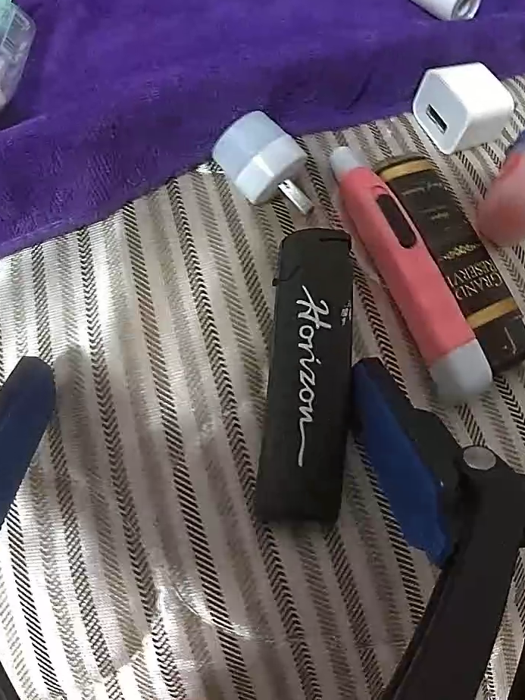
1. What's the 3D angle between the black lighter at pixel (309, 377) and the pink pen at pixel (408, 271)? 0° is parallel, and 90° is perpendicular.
27°.
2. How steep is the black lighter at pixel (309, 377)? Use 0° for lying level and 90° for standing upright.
1°.
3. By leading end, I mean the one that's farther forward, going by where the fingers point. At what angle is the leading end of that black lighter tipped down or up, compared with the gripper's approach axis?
Up by 46°.
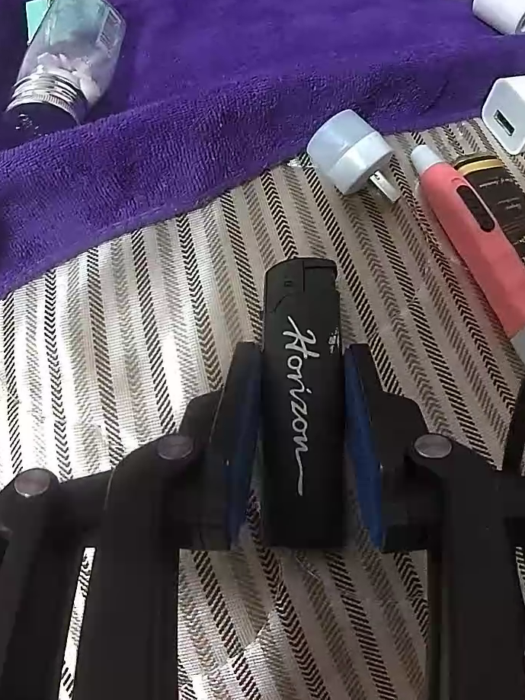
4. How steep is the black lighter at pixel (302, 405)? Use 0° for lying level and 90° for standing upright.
4°.
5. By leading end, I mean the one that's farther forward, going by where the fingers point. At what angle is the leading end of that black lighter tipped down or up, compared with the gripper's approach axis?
Up by 45°.
